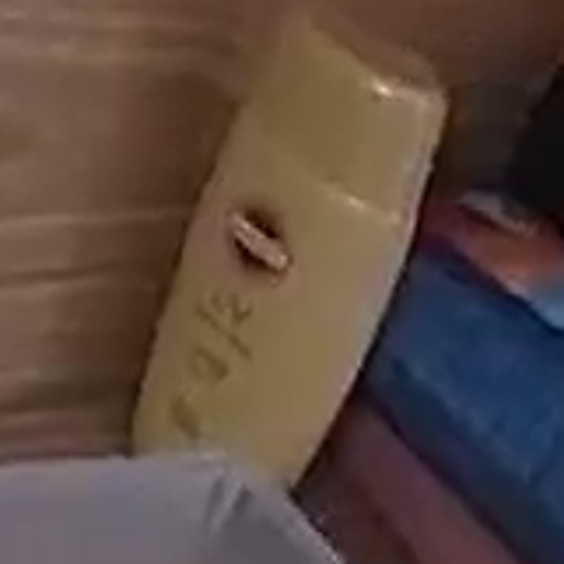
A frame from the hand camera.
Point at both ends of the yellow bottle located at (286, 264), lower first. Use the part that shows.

(194, 481) and (371, 46)

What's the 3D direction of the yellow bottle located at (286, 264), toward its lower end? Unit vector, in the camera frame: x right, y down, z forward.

[-0.38, 0.85, 0.35]

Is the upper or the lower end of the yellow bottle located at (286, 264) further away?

The lower end.

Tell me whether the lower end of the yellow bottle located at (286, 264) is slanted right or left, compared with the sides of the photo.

Left.

